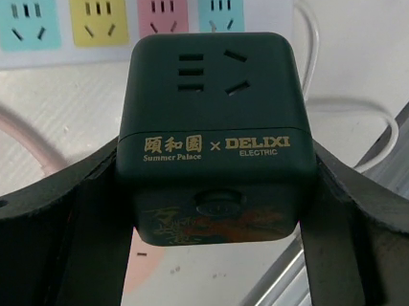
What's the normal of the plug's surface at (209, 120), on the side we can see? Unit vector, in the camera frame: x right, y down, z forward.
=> (-0.05, -0.49, -0.87)
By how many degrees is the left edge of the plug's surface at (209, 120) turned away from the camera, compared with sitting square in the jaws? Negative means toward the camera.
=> -1
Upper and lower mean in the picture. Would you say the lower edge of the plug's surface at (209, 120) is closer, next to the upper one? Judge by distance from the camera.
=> yes
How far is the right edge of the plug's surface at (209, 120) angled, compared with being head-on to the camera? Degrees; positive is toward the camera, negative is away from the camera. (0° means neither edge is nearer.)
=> 3
